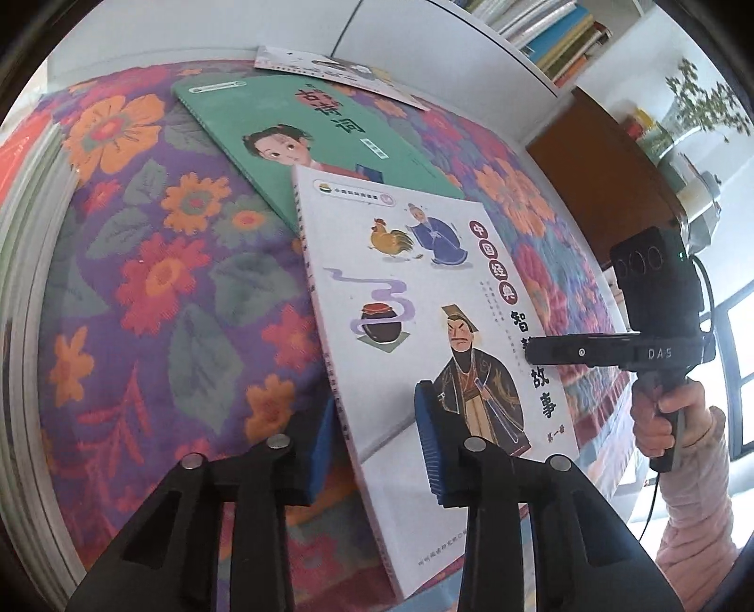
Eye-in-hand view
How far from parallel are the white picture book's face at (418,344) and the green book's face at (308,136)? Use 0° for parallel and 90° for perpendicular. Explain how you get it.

Normal (right, down, forward): [0.45, -0.44, -0.78]
Other normal: [0.46, -0.42, -0.78]
Result: 1°

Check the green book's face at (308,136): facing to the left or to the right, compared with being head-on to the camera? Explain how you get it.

Normal (right, down, forward): [0.46, -0.42, -0.78]
Result: right

